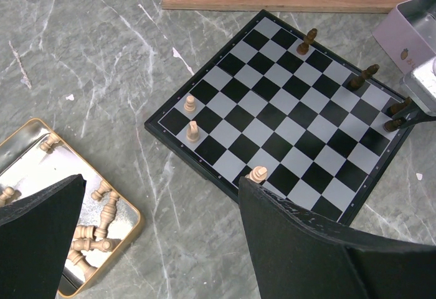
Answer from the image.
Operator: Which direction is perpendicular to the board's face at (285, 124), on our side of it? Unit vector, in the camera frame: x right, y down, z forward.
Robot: (0.16, -0.34, -0.93)
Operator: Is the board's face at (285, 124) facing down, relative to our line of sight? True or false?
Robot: False
